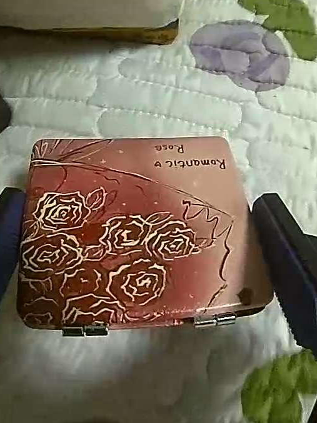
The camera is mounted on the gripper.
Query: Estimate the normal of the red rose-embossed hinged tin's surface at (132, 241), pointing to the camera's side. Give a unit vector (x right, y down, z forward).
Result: [0.07, -0.47, -0.88]
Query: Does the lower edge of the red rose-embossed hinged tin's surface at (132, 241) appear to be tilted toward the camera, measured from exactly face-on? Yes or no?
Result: yes
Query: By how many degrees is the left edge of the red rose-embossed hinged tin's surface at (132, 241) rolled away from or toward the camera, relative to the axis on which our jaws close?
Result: 2 degrees toward
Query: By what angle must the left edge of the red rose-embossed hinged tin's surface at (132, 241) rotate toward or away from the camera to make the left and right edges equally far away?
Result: turn it 1 degree away from the camera
